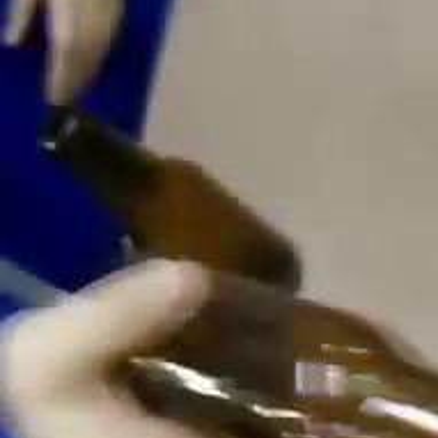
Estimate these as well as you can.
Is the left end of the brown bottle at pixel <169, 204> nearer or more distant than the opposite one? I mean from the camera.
nearer
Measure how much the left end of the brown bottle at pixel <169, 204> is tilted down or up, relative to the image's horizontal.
up by 30 degrees
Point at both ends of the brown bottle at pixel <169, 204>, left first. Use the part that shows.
<41, 125> and <302, 278>
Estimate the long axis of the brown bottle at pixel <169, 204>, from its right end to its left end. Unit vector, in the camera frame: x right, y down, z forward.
[-0.66, -0.36, -0.66]
